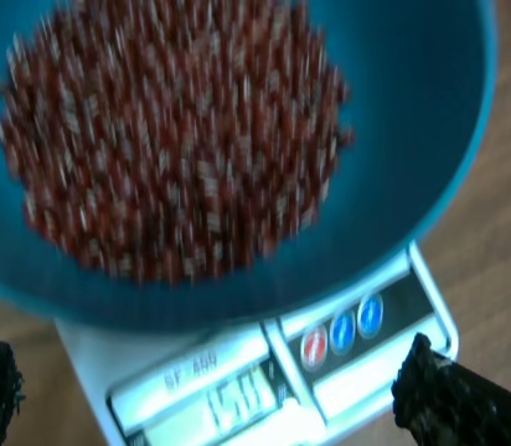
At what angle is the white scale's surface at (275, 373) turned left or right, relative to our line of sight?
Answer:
Right by 16 degrees
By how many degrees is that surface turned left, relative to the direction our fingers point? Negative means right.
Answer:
-9
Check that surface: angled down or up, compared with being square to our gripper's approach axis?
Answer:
Up
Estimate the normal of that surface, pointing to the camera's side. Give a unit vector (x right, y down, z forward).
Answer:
[0.23, -0.11, -0.97]
